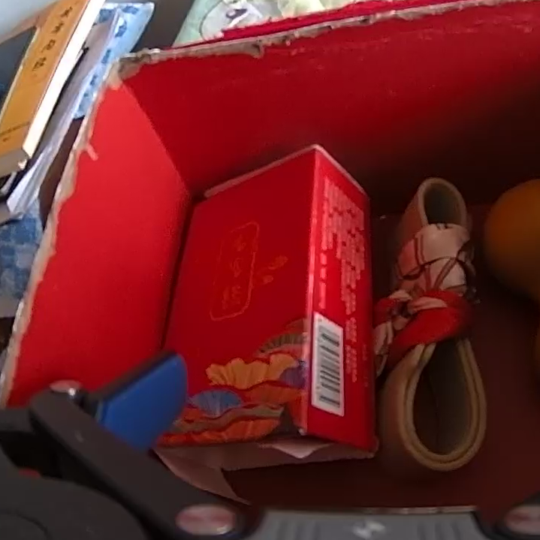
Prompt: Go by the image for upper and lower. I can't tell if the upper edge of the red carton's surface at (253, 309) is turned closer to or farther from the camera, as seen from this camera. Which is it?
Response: farther

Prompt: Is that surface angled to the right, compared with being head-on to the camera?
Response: no

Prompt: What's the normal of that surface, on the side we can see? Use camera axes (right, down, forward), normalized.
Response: x=-0.62, y=-0.45, z=-0.64

